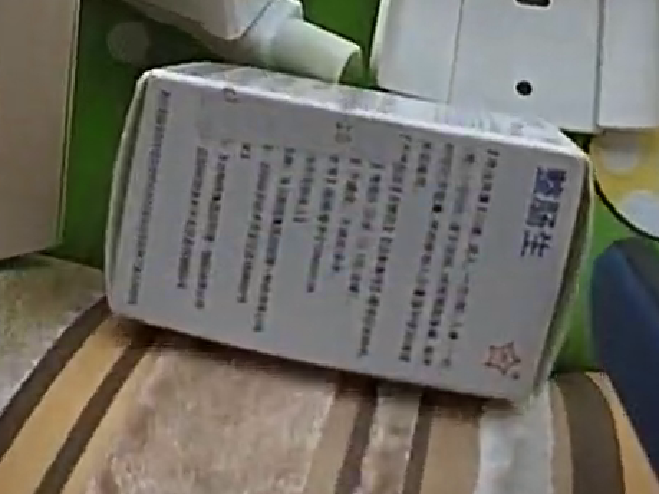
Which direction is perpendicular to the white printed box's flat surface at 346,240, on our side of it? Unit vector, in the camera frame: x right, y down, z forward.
(-0.14, 0.27, -0.95)
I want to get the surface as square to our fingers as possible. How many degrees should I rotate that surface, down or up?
Turn it 15 degrees down
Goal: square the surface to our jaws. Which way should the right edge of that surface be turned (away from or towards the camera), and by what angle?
Turn it 10 degrees away from the camera
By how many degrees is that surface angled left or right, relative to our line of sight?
7 degrees left
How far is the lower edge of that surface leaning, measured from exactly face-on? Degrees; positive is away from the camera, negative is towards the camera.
15
